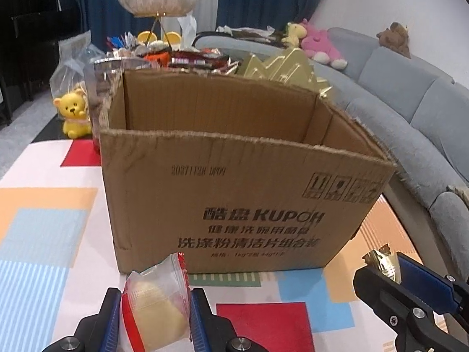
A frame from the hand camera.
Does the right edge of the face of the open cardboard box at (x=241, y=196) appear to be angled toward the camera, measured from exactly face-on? no
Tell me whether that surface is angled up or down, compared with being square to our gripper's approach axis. down
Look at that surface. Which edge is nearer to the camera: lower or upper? upper
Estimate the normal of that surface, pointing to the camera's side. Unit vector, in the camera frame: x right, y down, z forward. [0.22, 0.62, -0.75]
